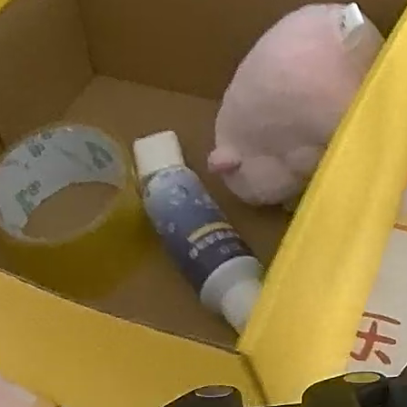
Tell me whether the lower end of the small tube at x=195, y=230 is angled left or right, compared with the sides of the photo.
right

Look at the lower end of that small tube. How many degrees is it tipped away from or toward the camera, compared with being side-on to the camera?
toward the camera by 41 degrees

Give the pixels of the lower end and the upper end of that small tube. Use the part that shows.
x=252, y=323 and x=143, y=135

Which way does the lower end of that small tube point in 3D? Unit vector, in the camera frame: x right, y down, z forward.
(0.40, 0.63, -0.67)

